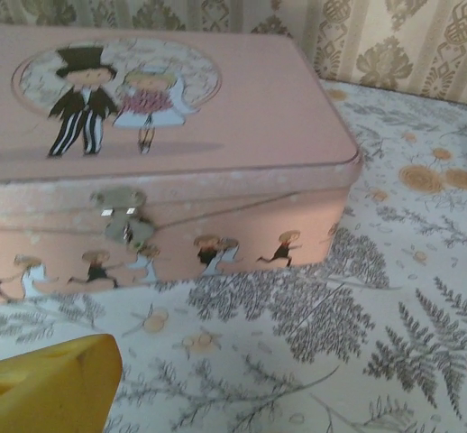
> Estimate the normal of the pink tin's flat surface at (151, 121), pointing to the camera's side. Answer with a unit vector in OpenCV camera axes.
[0.00, -0.68, -0.73]
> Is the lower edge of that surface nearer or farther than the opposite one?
nearer
